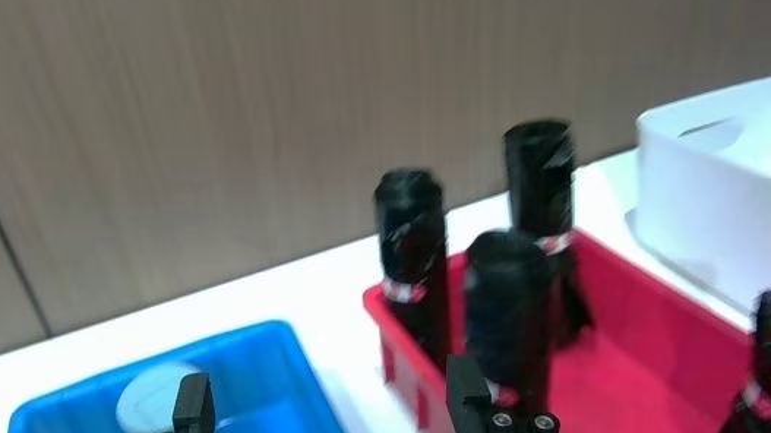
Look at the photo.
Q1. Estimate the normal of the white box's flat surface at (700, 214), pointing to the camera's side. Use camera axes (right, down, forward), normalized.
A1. [-0.89, 0.34, -0.29]

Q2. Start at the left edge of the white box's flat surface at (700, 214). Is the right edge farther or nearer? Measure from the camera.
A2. Nearer.

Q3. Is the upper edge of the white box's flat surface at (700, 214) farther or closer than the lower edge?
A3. Closer.

